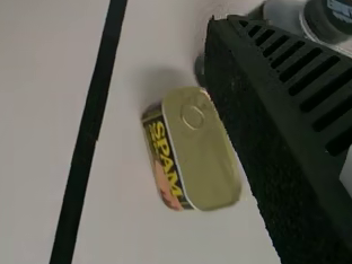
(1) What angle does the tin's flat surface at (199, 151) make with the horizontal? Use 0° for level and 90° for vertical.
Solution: 2°
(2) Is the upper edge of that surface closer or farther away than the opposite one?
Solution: farther away
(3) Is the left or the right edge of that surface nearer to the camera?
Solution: left
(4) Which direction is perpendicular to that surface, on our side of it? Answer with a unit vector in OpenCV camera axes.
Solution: [0.45, -0.22, -0.87]
